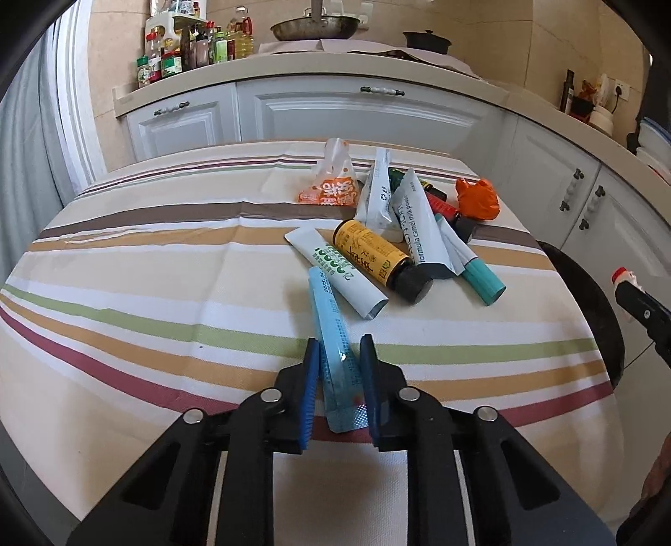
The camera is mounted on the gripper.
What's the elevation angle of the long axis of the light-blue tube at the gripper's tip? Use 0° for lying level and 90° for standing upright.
5 deg
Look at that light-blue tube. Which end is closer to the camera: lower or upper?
Lower
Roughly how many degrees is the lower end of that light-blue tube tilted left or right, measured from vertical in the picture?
11 deg right
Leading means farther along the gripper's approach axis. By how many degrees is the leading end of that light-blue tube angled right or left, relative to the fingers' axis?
13 deg left
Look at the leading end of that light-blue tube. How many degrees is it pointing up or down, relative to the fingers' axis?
37 deg up
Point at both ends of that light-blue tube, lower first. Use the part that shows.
(351, 430) and (318, 266)
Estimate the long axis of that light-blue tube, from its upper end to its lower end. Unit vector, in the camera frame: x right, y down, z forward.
[0.18, 0.75, -0.63]
